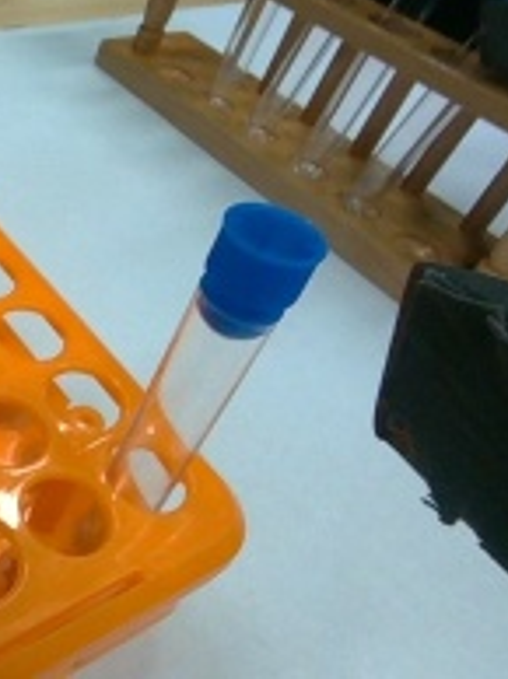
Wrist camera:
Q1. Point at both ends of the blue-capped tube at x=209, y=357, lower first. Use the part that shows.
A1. x=126, y=498 and x=294, y=212

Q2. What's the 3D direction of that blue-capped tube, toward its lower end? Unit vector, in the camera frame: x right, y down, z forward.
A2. x=-0.40, y=0.68, z=0.61

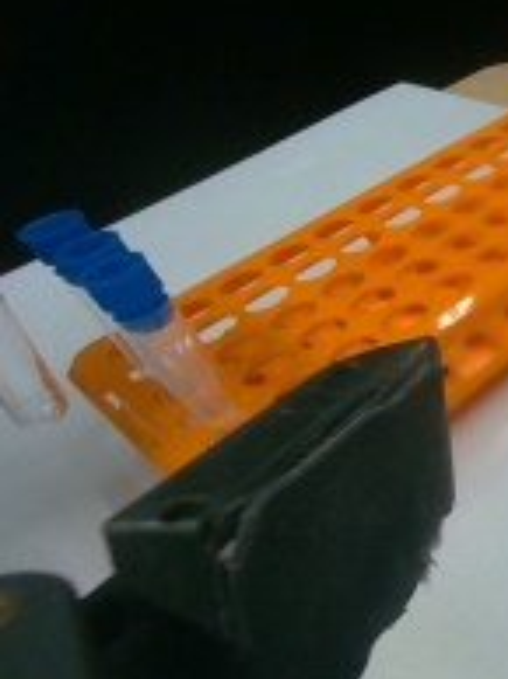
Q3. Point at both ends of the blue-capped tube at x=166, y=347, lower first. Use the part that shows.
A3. x=225, y=429 and x=103, y=259

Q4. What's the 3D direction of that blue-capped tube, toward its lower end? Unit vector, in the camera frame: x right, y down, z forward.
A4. x=0.36, y=0.71, z=0.60

